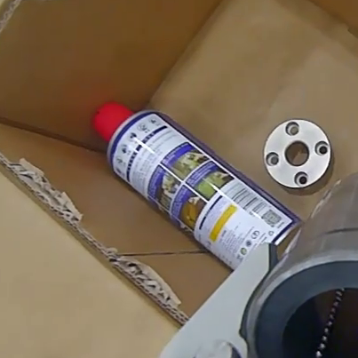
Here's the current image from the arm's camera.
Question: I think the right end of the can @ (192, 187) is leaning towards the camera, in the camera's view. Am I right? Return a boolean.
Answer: True

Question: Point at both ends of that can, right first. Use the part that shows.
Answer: (272, 256) and (100, 107)

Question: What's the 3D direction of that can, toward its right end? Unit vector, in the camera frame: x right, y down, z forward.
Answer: (0.65, 0.59, -0.48)

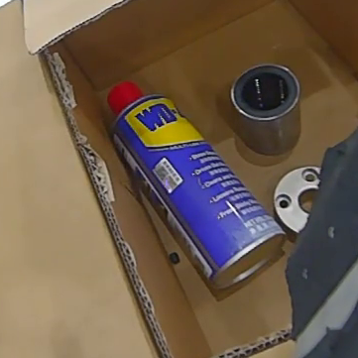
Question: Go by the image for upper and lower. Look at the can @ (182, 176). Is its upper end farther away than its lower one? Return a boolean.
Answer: True

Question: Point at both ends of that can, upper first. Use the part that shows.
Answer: (117, 85) and (252, 275)

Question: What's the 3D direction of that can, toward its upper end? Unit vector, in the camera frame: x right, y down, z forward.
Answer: (-0.52, -0.74, 0.43)

